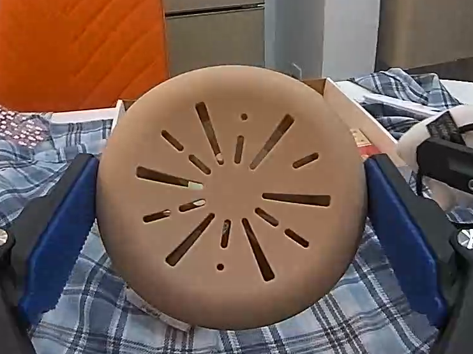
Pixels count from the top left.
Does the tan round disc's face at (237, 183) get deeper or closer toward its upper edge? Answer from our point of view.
Deeper
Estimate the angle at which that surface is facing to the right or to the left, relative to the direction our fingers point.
3° left
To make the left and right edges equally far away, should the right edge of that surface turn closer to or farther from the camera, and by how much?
Turn it 1° farther from the camera
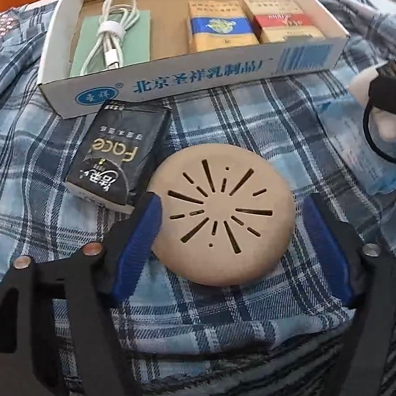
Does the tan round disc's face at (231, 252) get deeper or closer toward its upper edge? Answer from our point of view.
Deeper
